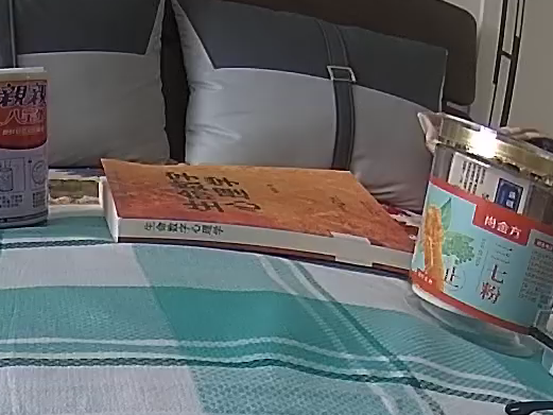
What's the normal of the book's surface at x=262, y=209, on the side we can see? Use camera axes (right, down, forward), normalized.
(0.18, -0.92, -0.34)
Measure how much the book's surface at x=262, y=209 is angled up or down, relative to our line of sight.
69 degrees up.
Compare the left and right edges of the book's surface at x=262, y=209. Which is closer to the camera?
Left.
